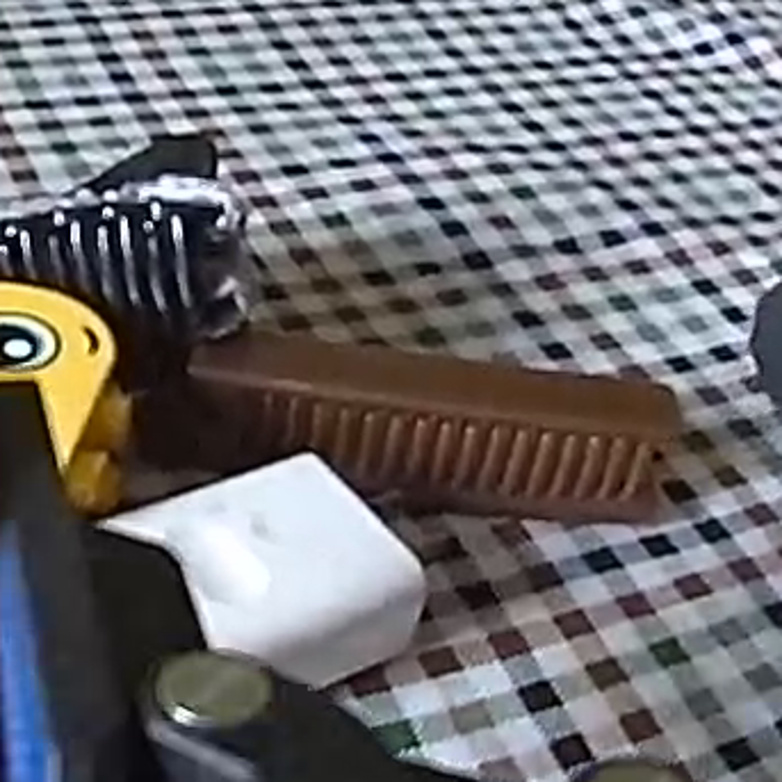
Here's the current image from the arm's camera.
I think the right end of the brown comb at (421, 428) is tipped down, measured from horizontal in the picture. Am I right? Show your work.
Ends: right (674, 468); left (167, 381)
Result: yes
